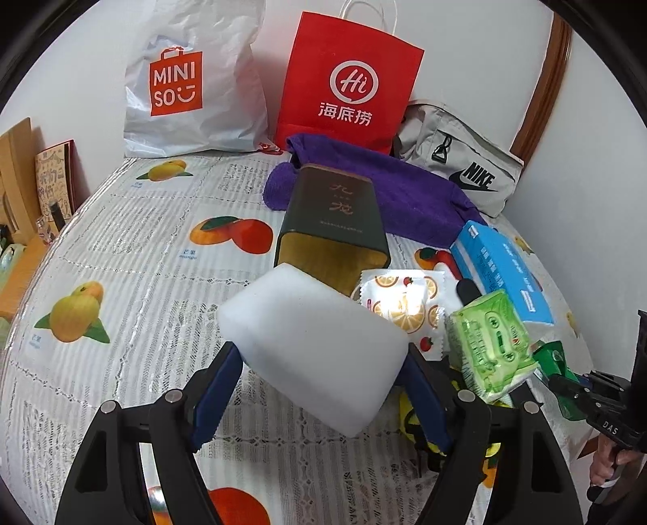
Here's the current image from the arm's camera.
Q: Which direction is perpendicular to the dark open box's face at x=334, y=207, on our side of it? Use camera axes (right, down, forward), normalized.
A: (0.23, -0.68, -0.70)
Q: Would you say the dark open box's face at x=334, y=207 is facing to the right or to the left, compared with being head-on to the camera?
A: to the right
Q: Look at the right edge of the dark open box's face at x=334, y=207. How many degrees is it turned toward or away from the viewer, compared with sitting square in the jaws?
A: 12° away from the viewer
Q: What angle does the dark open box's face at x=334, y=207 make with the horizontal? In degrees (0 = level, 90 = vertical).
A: 2°
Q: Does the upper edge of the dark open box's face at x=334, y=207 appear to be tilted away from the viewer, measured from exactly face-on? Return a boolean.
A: true
